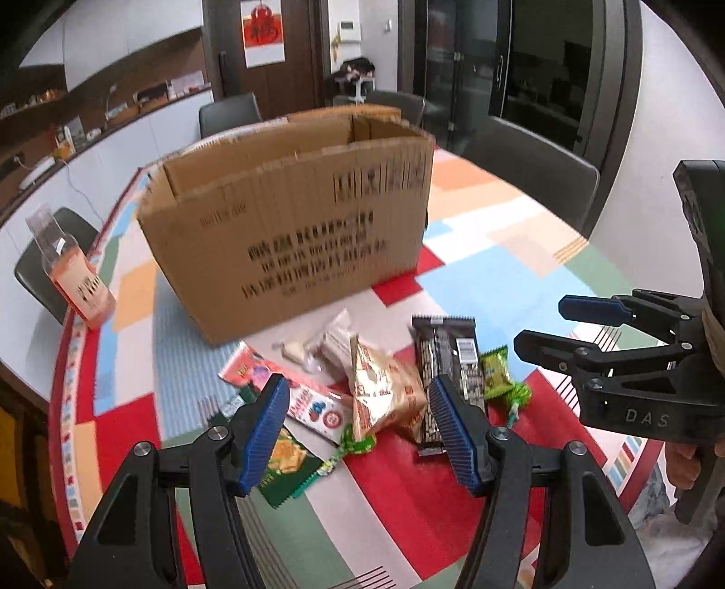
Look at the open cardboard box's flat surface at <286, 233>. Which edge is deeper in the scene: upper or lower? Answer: Lower.
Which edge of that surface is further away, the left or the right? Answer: Right.
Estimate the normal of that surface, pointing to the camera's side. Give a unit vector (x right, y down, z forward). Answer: (0.45, 0.66, -0.60)
